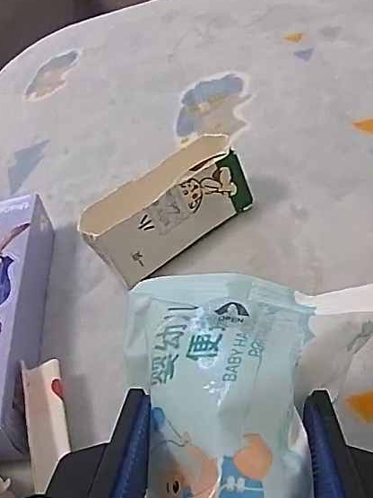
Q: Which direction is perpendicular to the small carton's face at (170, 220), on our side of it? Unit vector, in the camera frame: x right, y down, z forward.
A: (0.44, 0.41, -0.80)
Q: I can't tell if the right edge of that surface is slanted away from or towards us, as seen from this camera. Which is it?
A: Away.
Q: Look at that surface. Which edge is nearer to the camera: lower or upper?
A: Upper.
